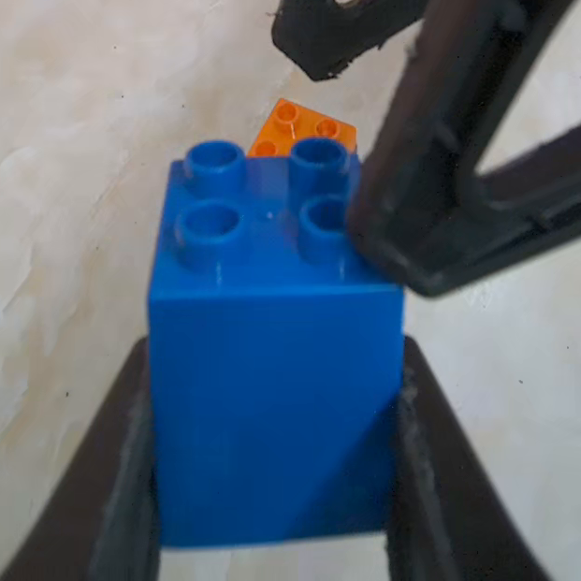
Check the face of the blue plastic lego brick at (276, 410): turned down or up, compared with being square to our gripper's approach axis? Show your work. Normal (right, down, forward): x=0.09, y=0.55, z=-0.83
Fingers: x=-0.02, y=-0.76, z=0.65
Result: up
